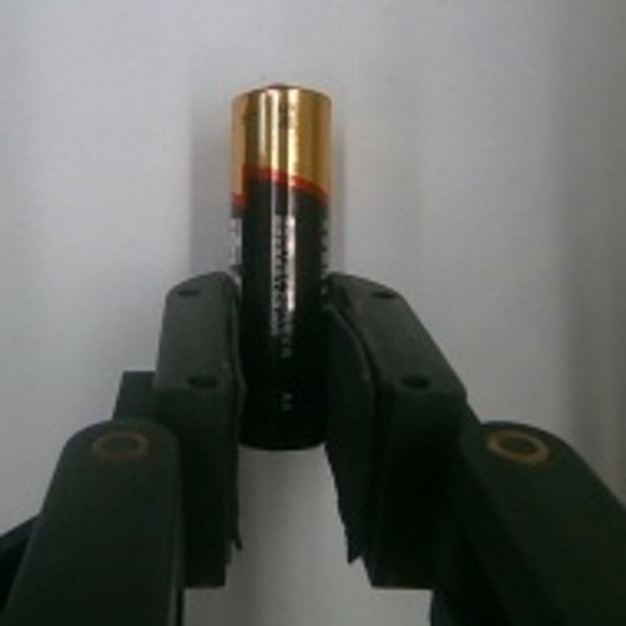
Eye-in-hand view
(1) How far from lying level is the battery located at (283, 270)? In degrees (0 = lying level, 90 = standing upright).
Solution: 1 degree.
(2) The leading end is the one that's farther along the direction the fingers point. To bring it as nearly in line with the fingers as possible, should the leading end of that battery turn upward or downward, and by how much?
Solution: Turn it downward by 75 degrees.
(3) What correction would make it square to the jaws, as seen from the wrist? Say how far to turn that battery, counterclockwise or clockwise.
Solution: 0 degrees.
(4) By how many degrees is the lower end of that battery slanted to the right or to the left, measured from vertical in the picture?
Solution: To the left by 1 degree.
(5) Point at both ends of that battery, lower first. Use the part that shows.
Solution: (281, 449) and (285, 87)
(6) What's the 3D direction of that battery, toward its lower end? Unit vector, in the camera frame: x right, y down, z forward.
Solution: x=-0.01, y=1.00, z=0.04
